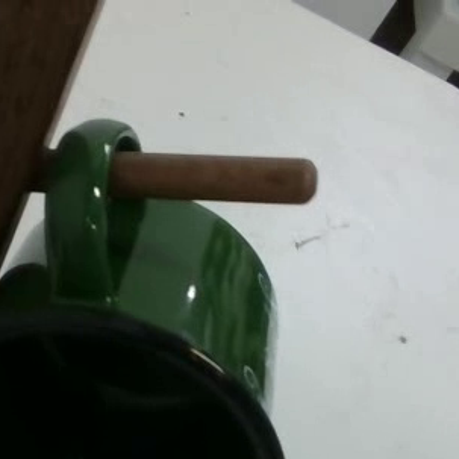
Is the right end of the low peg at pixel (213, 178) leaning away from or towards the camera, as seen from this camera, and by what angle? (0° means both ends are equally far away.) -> Towards by 11 degrees
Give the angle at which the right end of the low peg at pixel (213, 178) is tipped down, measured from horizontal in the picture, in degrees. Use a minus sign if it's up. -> 3
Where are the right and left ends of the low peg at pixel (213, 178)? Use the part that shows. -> (317, 183) and (111, 173)
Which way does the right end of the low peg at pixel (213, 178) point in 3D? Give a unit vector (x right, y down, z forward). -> (0.98, 0.07, -0.17)
